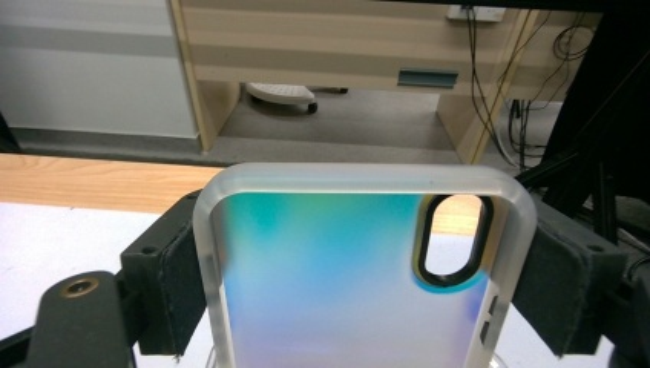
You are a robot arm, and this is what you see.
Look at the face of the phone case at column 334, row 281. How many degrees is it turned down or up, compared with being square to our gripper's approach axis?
8° down
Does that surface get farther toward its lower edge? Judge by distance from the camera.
yes
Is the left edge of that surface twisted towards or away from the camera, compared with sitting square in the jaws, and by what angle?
1° towards the camera
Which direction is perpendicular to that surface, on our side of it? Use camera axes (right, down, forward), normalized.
[0.03, 0.43, -0.90]
